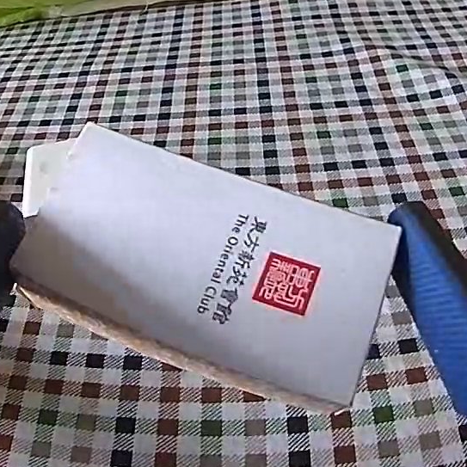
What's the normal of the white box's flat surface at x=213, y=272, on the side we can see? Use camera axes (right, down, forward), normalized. x=0.02, y=-0.37, z=-0.93
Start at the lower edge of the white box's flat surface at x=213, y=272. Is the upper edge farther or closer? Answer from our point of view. farther
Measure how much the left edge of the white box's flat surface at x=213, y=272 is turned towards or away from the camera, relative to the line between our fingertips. away by 2°
